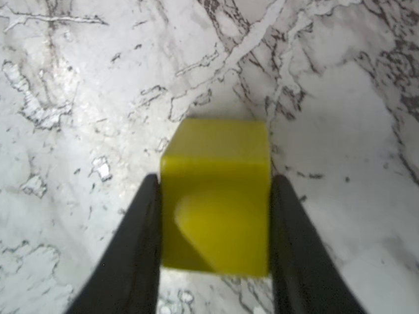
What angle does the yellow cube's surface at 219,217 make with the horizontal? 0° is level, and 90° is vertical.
5 degrees

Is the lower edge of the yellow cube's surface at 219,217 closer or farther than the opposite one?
Farther

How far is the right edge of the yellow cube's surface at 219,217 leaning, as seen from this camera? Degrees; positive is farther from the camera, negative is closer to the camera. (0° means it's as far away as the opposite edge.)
-3

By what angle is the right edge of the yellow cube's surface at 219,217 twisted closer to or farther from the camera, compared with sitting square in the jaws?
Closer to the camera by 3 degrees

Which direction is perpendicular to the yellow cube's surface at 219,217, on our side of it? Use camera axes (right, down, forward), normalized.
[-0.07, 0.39, -0.92]

